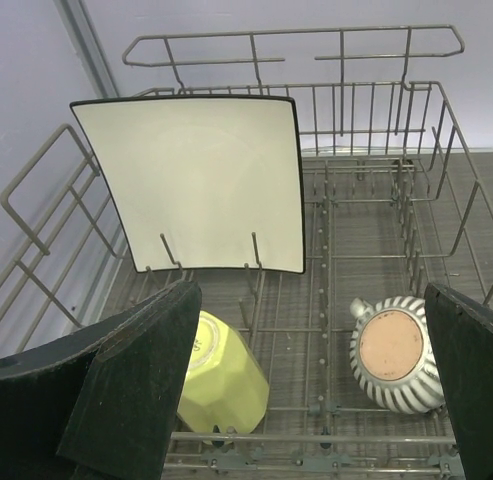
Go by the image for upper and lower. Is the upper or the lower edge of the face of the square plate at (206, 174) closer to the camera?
Upper

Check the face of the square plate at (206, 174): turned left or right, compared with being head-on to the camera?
Left

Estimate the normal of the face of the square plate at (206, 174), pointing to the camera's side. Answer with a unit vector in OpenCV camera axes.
x=-0.17, y=0.59, z=-0.79

